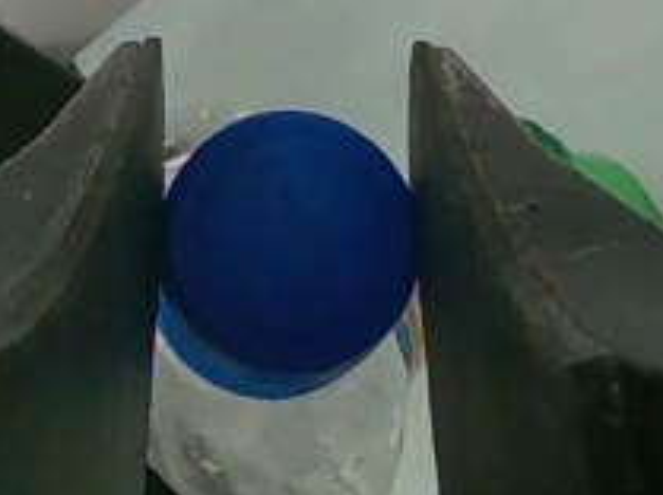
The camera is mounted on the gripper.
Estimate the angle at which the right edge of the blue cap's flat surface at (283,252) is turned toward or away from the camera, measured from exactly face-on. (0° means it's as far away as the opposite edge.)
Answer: away by 6 deg
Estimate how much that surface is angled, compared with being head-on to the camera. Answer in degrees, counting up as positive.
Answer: 11
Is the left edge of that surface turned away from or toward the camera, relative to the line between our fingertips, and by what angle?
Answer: toward by 8 deg
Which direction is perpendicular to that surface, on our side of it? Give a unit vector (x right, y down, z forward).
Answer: (0.14, -0.20, -0.97)
